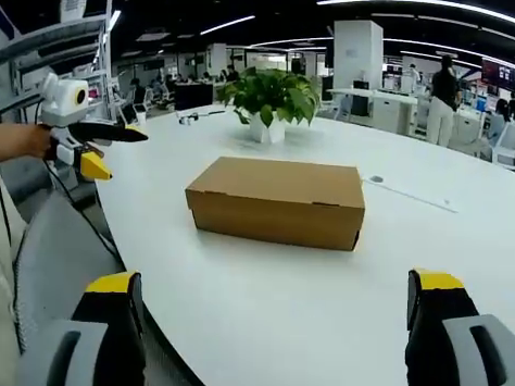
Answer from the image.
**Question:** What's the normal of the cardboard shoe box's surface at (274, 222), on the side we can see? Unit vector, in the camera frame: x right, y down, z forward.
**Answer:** (-0.28, 0.52, -0.80)

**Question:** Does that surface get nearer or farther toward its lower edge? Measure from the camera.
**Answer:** farther

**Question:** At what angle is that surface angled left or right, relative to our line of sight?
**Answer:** 16 degrees left

